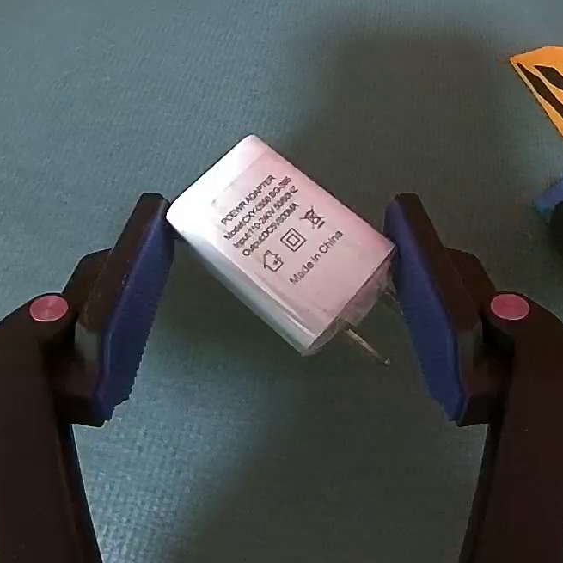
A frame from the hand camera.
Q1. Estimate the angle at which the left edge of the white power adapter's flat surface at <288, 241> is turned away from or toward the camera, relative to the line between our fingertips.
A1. 0°

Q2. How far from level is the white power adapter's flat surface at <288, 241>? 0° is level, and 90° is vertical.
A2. 11°

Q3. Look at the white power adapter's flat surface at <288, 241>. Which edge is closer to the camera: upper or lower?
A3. Lower

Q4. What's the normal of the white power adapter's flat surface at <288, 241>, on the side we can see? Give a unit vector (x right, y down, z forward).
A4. x=0.02, y=-0.16, z=-0.99

